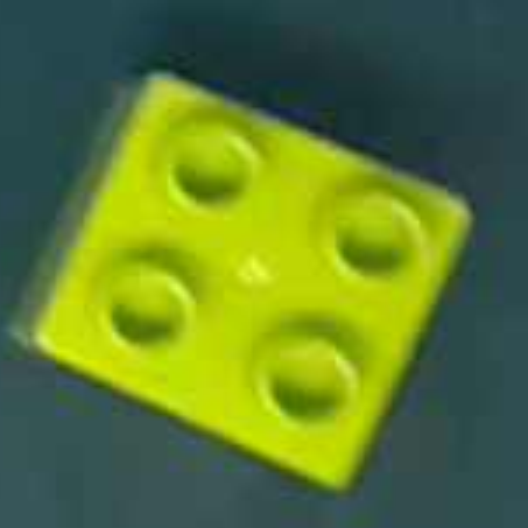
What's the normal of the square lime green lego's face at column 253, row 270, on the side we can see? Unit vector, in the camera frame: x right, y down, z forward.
(0.23, -0.02, -0.97)
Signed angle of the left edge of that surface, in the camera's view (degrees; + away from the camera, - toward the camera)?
-13
